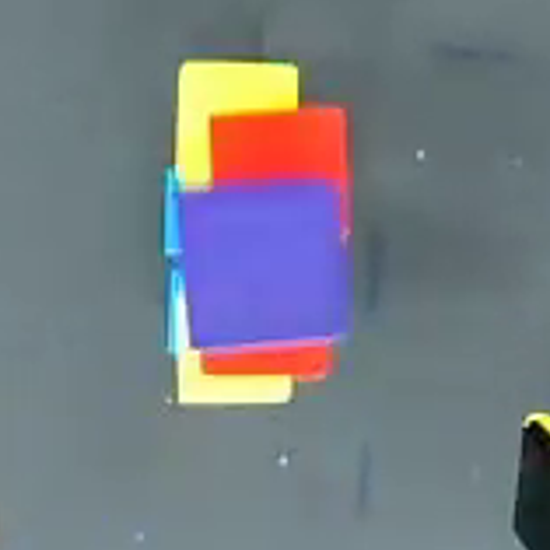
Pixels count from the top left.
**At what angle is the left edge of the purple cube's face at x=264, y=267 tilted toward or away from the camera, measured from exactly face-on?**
Toward by 7 degrees

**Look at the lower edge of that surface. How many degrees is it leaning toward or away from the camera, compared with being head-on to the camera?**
Away by 11 degrees

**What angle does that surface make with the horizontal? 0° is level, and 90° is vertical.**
5 degrees

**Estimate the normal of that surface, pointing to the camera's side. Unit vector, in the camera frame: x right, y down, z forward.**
(0.13, 0.19, -0.97)

